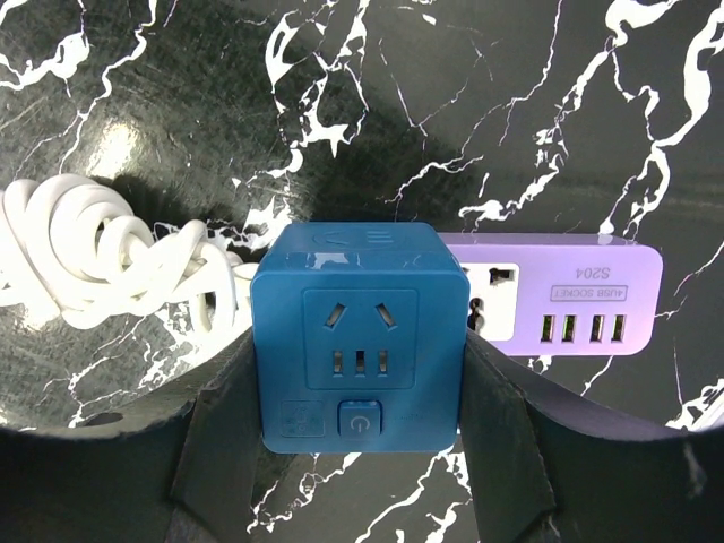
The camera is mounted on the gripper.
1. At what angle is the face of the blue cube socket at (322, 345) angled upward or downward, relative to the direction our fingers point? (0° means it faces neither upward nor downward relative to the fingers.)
up by 33°
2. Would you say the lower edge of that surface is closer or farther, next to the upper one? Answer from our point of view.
farther
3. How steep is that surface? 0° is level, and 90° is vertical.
3°
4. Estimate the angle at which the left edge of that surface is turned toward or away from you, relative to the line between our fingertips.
toward by 1°
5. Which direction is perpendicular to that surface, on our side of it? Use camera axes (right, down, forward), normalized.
[0.00, 0.28, -0.96]
